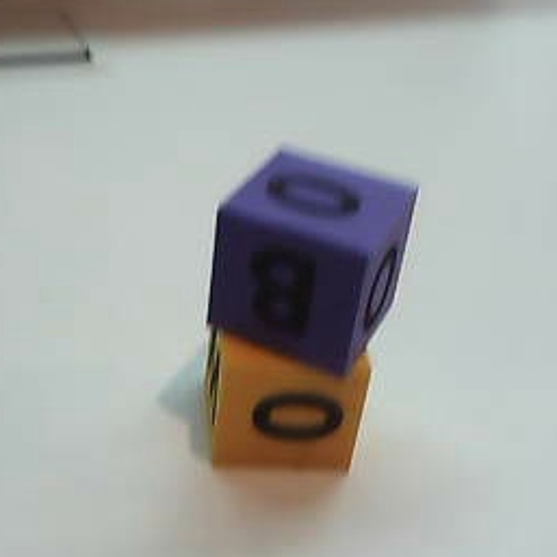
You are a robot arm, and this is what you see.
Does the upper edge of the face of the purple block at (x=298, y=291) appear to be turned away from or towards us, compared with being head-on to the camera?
towards us
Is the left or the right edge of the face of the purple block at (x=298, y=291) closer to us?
the right edge
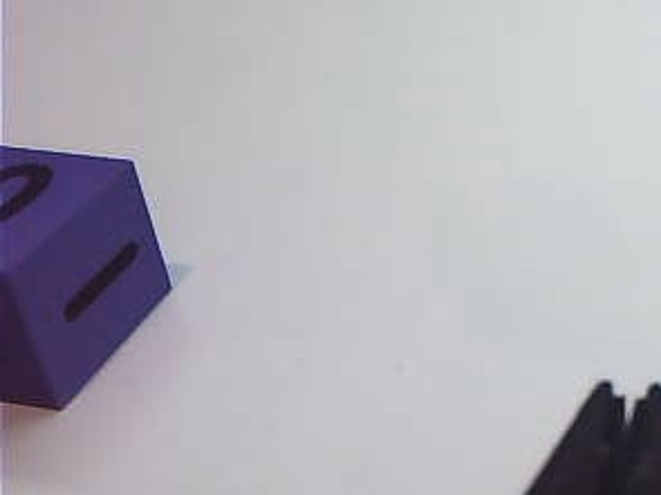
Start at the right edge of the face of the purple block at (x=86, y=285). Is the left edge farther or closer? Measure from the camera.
closer
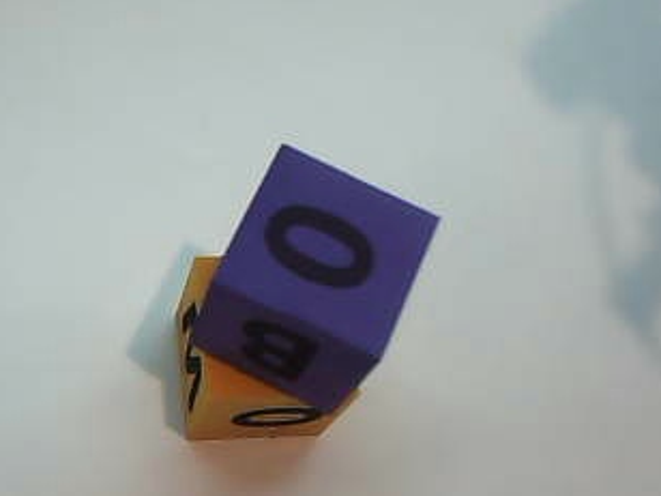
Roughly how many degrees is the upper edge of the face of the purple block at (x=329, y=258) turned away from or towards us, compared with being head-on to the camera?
26° away from us
